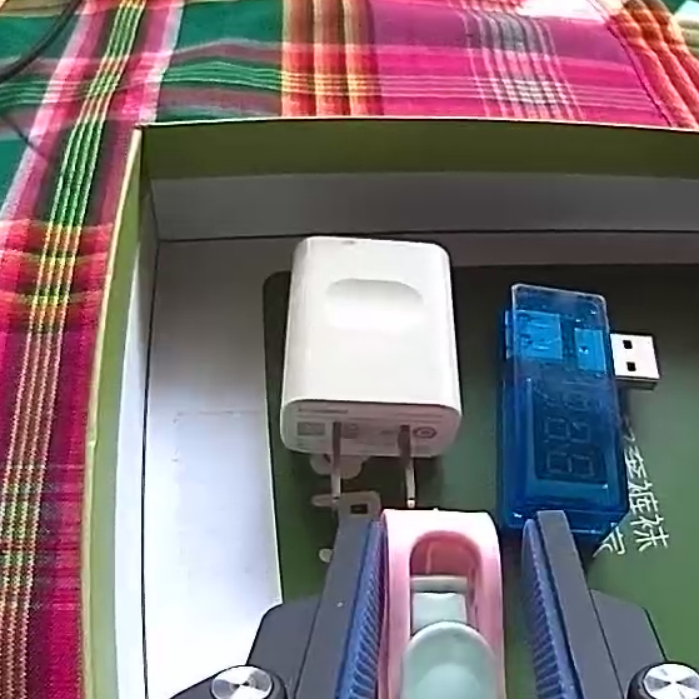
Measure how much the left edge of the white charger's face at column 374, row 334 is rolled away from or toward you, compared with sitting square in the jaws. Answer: Toward by 9 degrees.
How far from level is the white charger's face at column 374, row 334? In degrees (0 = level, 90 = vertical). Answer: 2 degrees.
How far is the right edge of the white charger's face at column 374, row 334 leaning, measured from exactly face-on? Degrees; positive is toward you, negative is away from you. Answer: -7
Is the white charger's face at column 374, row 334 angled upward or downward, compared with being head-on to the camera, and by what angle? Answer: Up by 36 degrees.
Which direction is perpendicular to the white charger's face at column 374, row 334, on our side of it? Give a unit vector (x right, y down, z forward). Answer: [0.08, -0.56, -0.82]
